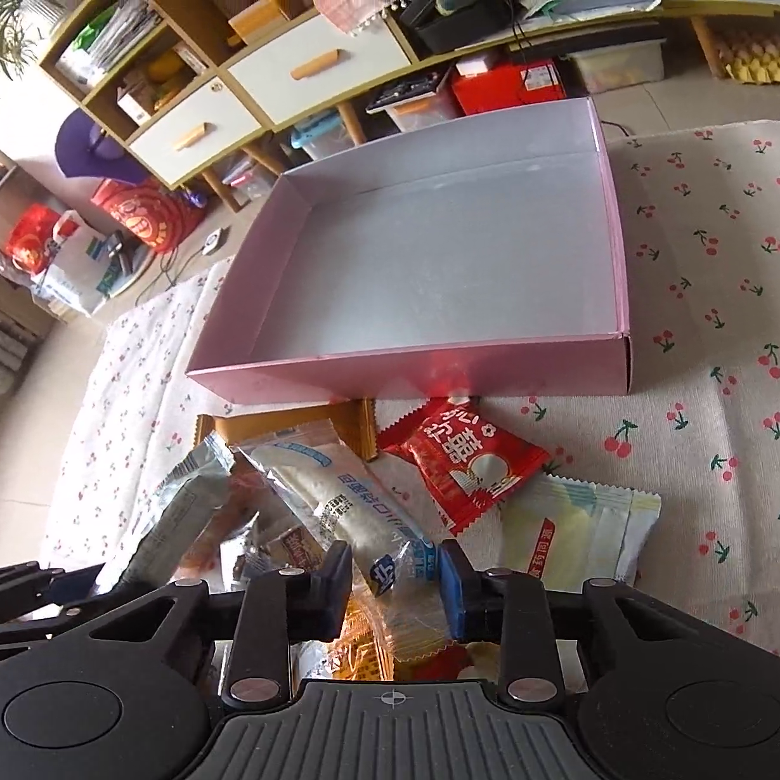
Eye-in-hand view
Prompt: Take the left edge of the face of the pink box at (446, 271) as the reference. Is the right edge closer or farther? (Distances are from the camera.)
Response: Closer.

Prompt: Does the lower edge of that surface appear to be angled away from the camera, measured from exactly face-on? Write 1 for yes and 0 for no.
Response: 0

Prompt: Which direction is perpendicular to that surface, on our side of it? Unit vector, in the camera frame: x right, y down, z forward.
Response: [-0.44, -0.46, -0.77]

